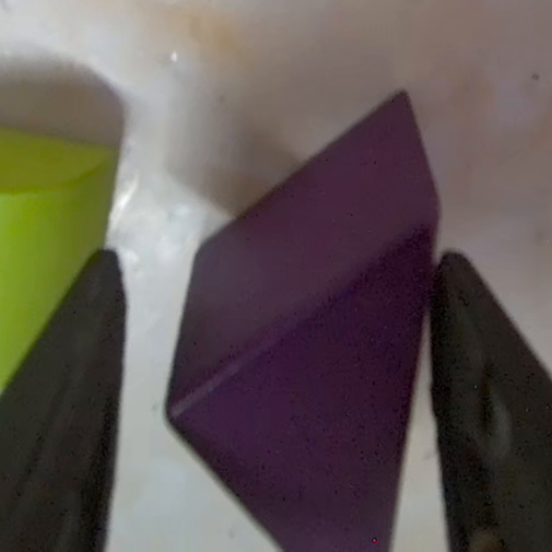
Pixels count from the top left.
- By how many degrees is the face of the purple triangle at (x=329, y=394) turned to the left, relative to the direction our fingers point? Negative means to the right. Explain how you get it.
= Normal (right, down, forward): (0.13, 0.52, -0.84)
Fingers: (-0.01, -0.79, 0.61)
Result: -7
